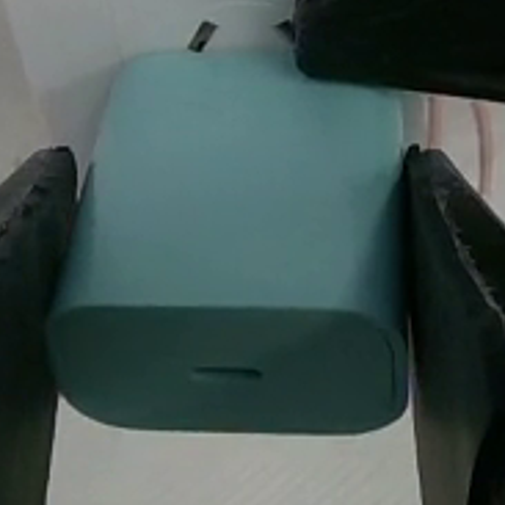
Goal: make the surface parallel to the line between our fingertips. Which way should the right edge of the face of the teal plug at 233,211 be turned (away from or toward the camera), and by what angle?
Turn it 4° away from the camera.
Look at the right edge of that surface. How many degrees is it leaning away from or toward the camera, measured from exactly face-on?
7° toward.
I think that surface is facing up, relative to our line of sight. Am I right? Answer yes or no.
Yes.
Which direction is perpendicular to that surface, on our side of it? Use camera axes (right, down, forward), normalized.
x=-0.08, y=-0.61, z=-0.79
